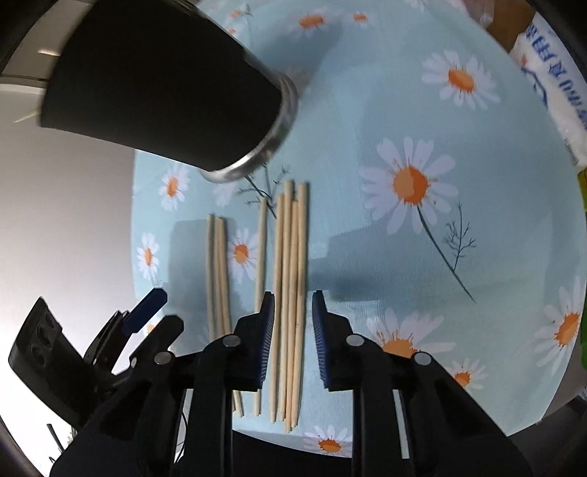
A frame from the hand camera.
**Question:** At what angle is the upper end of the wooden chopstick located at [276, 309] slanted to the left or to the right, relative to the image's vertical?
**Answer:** 2° right.

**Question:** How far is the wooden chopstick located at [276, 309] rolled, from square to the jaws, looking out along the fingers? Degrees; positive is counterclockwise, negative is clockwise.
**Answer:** -3

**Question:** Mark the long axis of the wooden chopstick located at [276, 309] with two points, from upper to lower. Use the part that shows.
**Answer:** [281, 194] and [272, 422]

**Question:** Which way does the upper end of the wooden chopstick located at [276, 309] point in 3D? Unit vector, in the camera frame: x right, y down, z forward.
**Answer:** (0.05, -1.00, 0.02)

